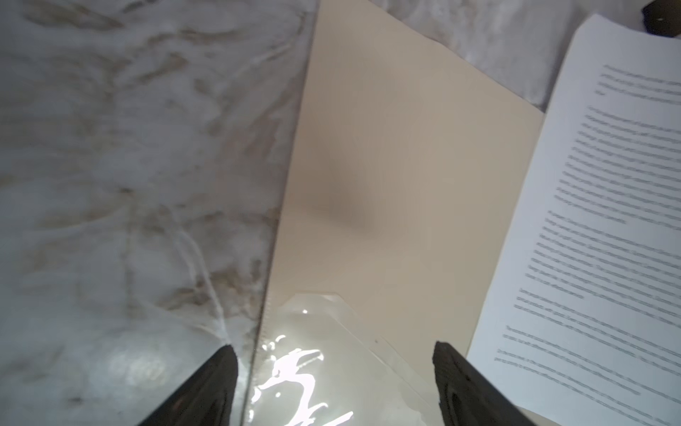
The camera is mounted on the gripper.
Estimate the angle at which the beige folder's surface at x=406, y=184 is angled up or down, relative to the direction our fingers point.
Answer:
20 degrees up
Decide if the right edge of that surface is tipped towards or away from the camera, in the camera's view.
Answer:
away
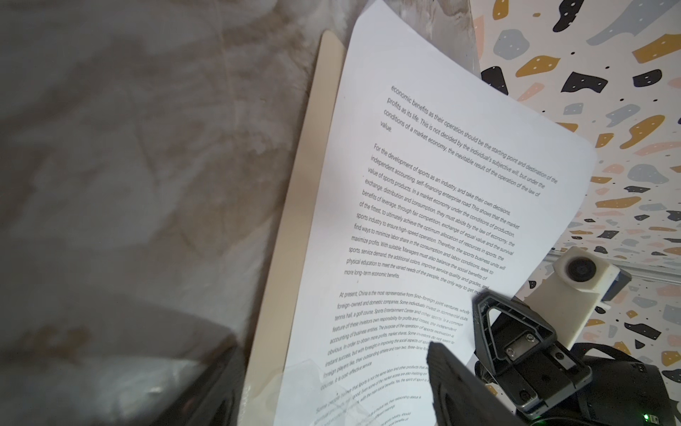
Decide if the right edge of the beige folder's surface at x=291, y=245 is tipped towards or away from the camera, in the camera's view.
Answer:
away
